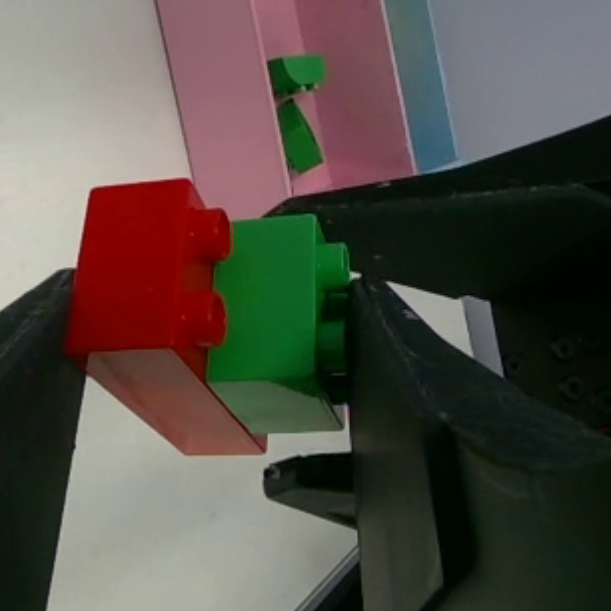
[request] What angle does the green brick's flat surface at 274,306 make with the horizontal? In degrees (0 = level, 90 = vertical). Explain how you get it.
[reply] Normal (right, down, forward): (-0.12, -0.35, -0.93)
Up: (0.81, -0.03, -0.59)
Result: 62°
